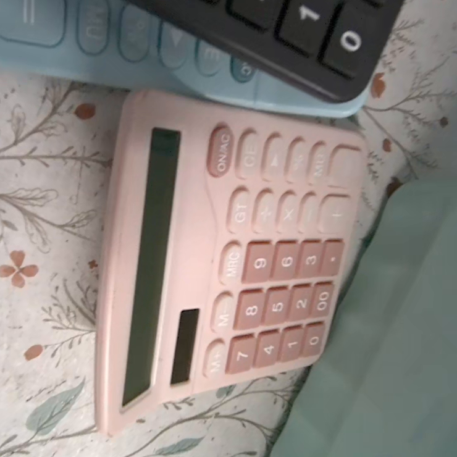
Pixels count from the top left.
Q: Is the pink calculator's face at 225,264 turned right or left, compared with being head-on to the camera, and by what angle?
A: right by 41°
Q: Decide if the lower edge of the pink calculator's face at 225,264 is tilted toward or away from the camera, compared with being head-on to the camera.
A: away
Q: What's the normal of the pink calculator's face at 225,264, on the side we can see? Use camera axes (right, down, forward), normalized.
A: [0.63, 0.23, -0.74]
